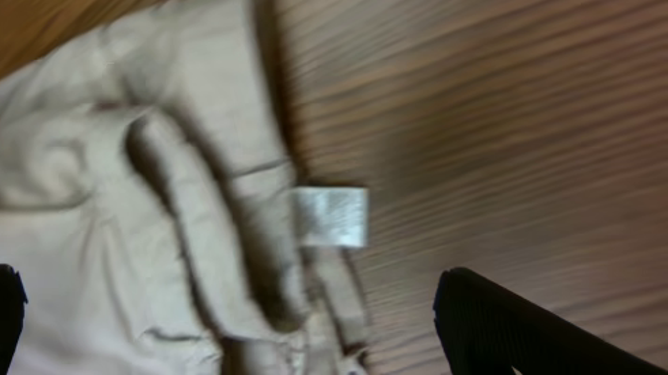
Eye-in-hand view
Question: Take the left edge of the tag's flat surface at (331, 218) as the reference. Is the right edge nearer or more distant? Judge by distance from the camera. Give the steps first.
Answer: Normal (right, down, forward): x=-0.12, y=0.32, z=-0.94
Result: Nearer

